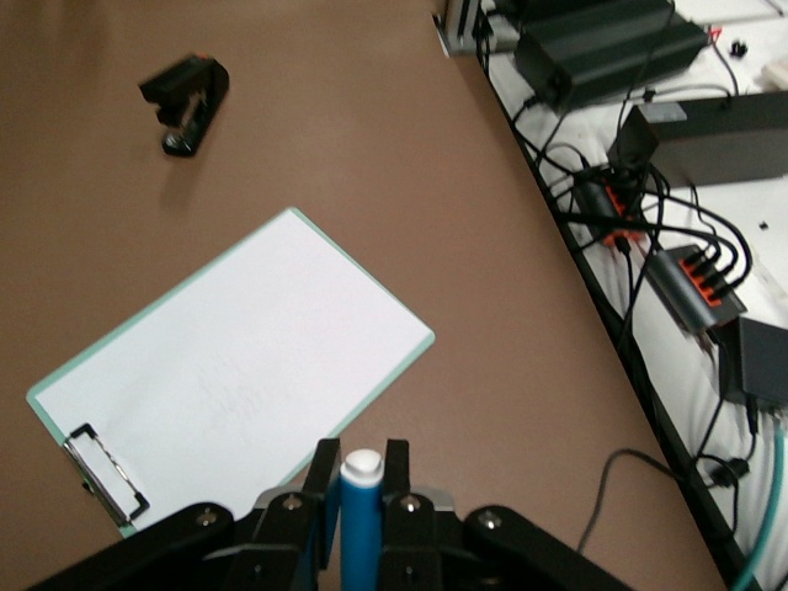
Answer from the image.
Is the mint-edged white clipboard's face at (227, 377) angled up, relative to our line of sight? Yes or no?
yes
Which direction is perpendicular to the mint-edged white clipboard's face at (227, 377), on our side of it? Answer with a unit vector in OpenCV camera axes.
[0.07, -0.48, -0.88]
